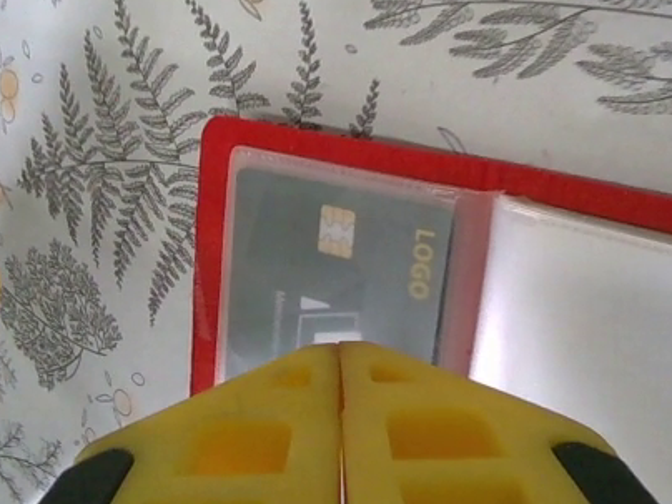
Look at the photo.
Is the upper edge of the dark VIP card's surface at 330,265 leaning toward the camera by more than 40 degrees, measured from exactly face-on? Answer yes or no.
No.
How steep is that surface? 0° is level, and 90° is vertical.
7 degrees.
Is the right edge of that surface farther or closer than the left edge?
Closer.
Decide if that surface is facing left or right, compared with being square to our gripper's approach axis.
Left.
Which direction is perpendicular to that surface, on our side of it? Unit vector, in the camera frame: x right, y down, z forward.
(-0.47, 0.25, -0.85)
